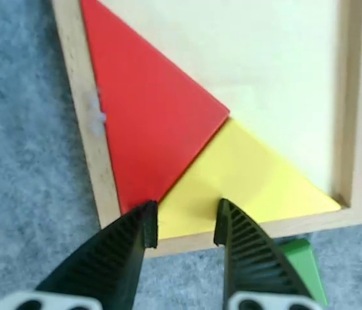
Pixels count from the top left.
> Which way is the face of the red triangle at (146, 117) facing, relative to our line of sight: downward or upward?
Downward.
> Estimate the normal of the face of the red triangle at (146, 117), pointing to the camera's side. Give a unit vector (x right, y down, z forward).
[0.10, 0.29, -0.95]
